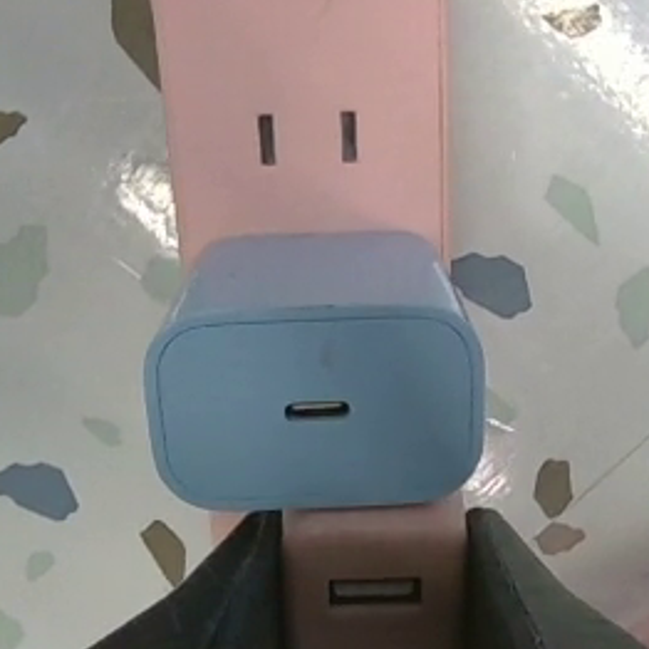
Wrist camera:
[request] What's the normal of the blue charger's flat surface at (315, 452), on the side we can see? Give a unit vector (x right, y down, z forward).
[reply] [-0.05, 0.28, -0.96]
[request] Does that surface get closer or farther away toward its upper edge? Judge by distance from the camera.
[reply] Closer.
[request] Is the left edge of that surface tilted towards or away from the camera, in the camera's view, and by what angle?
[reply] 4° away.
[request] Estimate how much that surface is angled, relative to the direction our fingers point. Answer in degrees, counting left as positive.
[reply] -1
